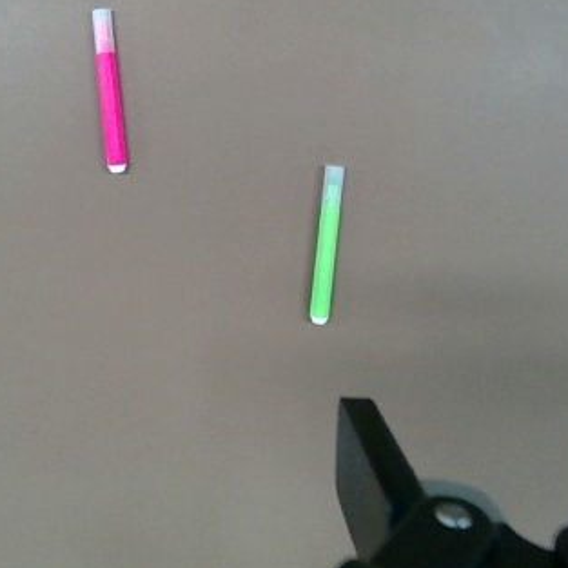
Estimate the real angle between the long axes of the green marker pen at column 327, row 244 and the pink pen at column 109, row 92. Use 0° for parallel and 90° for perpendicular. 11 degrees
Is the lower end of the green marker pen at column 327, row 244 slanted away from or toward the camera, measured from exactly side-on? away
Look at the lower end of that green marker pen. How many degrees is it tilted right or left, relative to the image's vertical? 6 degrees left
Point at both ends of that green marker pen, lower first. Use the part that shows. column 318, row 324 and column 335, row 165
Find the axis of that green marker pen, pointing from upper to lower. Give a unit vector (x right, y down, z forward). [-0.11, 0.97, 0.22]
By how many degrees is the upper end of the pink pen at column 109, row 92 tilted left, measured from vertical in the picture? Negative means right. 6
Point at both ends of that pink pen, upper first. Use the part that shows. column 101, row 9 and column 118, row 173
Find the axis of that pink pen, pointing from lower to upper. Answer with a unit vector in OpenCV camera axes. [-0.08, -0.97, -0.24]
